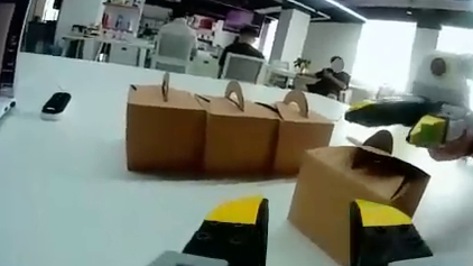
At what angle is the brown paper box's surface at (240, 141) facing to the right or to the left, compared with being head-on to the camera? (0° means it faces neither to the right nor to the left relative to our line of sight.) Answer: 21 deg right
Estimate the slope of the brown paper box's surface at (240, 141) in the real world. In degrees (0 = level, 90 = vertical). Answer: 90 deg
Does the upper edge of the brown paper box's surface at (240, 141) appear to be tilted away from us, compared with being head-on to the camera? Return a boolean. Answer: false
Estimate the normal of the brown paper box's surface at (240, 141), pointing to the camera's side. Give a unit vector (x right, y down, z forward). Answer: x=0.32, y=0.37, z=-0.87
